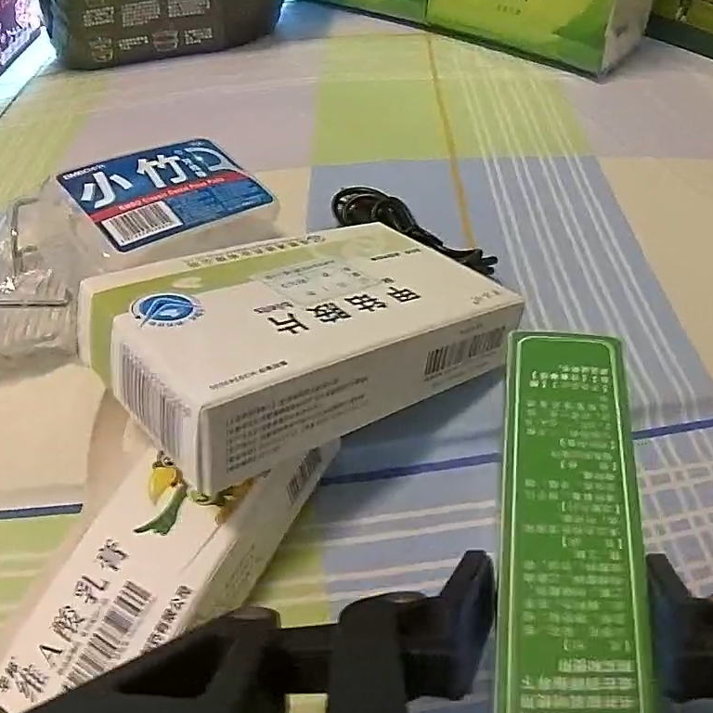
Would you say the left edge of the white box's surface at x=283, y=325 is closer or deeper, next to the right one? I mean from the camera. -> closer
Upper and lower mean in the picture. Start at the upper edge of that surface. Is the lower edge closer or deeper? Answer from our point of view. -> closer
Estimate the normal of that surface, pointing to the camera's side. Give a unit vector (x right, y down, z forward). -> [0.15, -0.85, -0.51]
